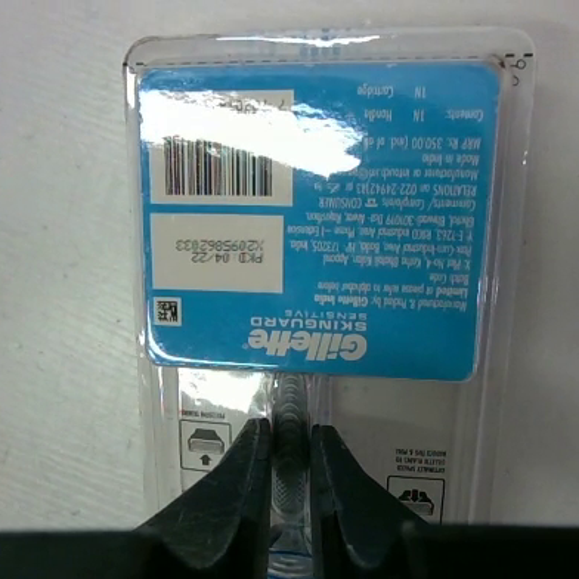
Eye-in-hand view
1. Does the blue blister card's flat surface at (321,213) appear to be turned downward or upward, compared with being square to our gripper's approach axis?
Up
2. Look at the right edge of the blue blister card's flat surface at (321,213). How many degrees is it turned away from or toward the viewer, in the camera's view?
6° toward
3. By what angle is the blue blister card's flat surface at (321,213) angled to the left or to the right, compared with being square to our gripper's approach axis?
11° left
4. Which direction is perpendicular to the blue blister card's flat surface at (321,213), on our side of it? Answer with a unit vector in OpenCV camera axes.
(-0.16, 0.15, -0.98)
